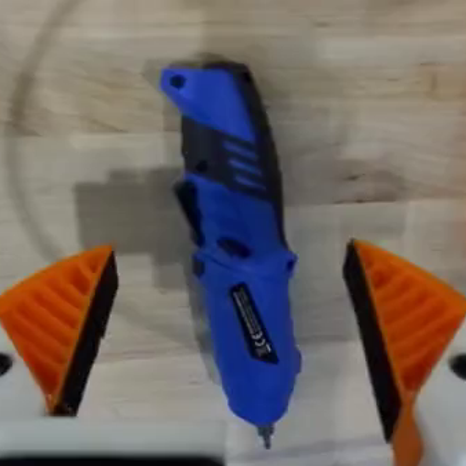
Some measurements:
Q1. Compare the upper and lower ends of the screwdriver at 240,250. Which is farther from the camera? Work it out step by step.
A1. Ends: upper 210,59; lower 271,446
Axis, lower to upper (right, down, forward): x=-0.15, y=-0.96, z=-0.25
Result: The lower end

